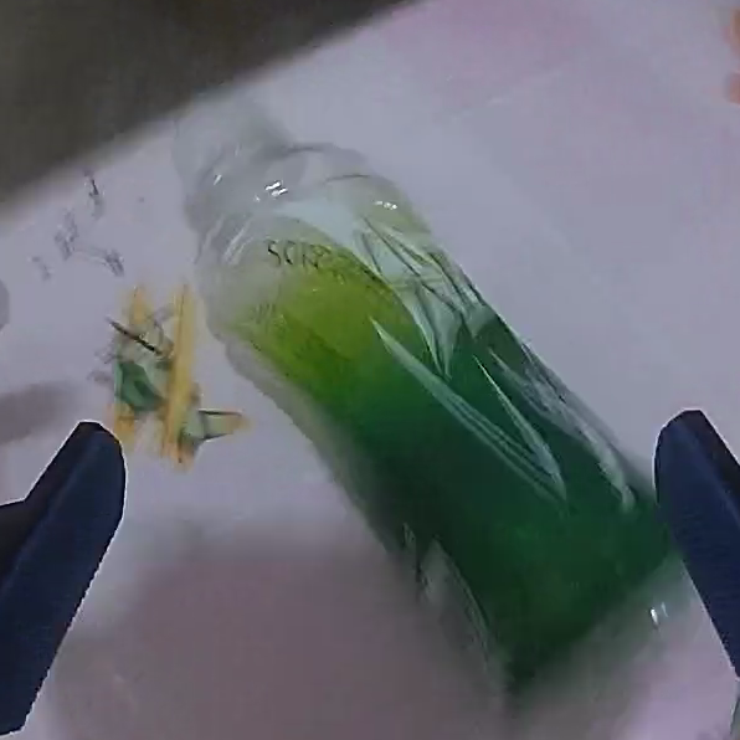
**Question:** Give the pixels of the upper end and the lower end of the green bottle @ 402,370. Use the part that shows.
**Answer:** 200,111 and 610,622

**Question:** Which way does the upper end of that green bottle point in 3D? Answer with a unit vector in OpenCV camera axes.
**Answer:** x=-0.55, y=-0.72, z=0.43

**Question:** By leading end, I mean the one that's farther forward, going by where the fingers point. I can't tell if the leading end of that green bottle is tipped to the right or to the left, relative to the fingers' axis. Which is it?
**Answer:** to the left

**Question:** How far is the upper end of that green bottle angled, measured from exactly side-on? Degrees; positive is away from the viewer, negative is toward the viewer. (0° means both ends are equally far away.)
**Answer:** 29

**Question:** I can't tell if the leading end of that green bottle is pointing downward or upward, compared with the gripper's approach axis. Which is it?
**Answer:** upward

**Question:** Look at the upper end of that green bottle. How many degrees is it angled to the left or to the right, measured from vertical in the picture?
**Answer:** to the left by 39 degrees

